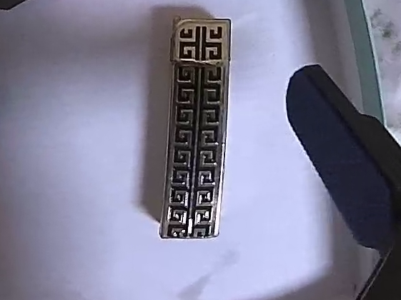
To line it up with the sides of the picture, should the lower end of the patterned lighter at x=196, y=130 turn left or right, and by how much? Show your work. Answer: Ends: lower x=186, y=239; upper x=201, y=19
Result: turn it right by 4°
